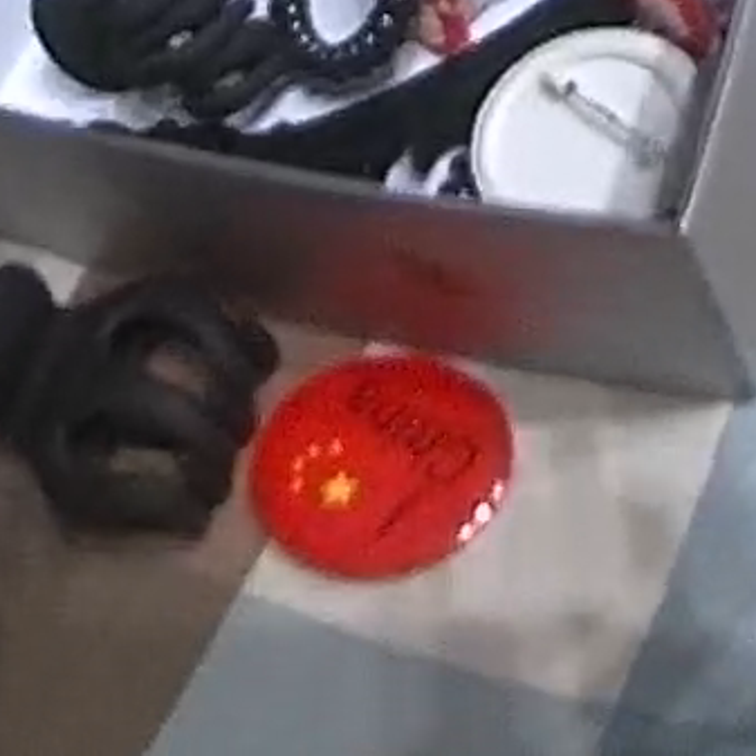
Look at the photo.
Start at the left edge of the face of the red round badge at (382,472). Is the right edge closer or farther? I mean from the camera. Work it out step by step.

Normal (right, down, forward): x=-0.23, y=-0.38, z=-0.90
Result: closer

